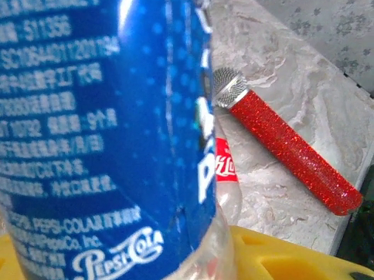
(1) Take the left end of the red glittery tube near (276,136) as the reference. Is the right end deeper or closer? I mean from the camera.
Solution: deeper
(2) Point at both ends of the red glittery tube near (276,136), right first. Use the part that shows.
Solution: (352,211) and (213,73)
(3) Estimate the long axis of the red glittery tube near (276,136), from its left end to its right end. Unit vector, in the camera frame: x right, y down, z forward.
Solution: x=0.69, y=0.71, z=0.09
